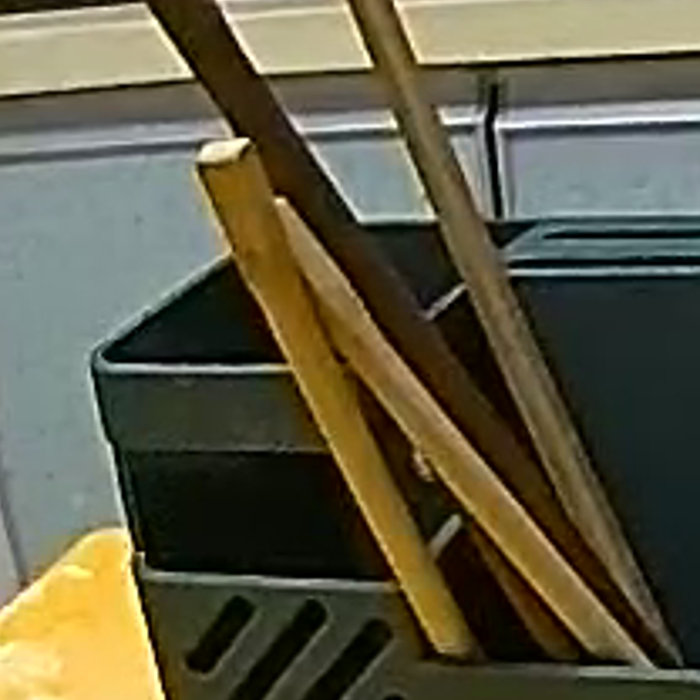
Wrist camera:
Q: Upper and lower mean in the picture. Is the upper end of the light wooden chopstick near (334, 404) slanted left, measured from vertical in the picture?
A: Yes
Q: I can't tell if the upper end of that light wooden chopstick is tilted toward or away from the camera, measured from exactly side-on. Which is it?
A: Toward the camera
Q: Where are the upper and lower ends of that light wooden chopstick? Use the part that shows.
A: (212, 140) and (464, 665)
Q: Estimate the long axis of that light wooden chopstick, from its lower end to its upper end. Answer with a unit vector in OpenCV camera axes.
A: (-0.37, -0.78, -0.50)
